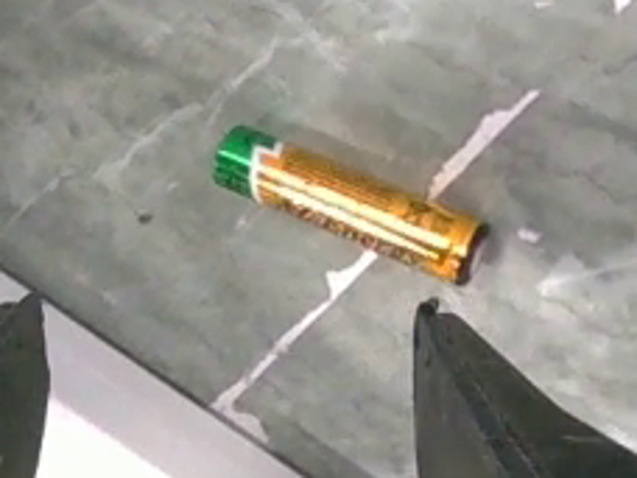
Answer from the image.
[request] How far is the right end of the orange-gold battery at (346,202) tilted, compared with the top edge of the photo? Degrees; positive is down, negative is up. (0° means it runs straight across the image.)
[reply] 23
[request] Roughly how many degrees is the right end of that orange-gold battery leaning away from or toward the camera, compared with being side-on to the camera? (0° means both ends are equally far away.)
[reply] Toward by 16 deg.
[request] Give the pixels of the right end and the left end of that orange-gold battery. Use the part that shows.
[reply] (476,257) and (218,148)
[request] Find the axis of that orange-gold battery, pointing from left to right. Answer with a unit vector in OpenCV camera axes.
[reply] x=0.88, y=0.38, z=-0.28
